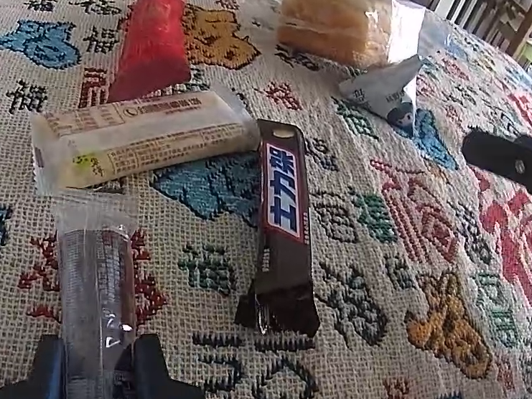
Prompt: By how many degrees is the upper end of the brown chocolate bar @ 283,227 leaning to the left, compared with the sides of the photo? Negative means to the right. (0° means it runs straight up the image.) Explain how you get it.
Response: Ends: upper 280,120; lower 279,335
Result: 0

